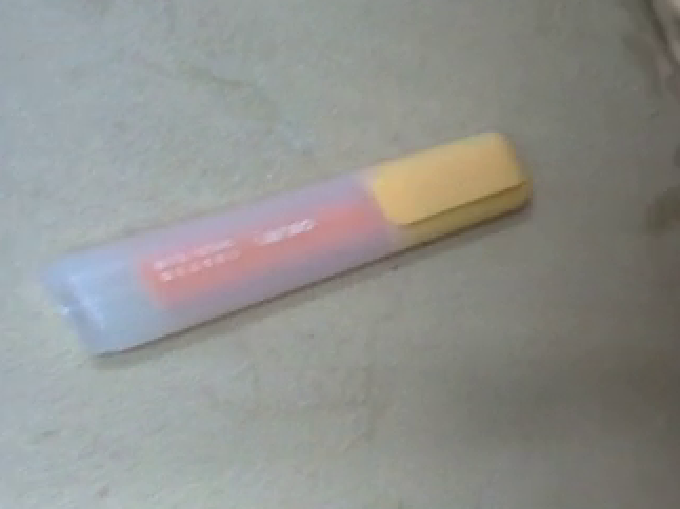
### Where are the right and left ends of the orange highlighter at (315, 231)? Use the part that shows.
(517, 159) and (67, 318)

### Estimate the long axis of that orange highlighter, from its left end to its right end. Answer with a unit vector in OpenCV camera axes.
x=0.88, y=-0.42, z=0.21

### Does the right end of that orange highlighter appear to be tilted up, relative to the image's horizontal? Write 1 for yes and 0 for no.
1

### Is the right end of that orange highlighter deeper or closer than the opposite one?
Deeper

